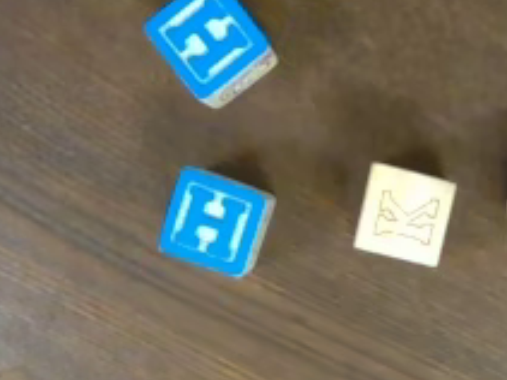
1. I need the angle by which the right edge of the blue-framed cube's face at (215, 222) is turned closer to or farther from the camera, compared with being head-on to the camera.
Closer to the camera by 11 deg
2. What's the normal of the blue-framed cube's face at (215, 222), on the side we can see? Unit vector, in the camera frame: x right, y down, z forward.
(-0.14, 0.00, -0.99)
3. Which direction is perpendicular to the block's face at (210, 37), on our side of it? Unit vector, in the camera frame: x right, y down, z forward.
(-0.15, -0.01, -0.99)
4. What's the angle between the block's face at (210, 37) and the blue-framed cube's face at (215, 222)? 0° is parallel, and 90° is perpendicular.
1 deg
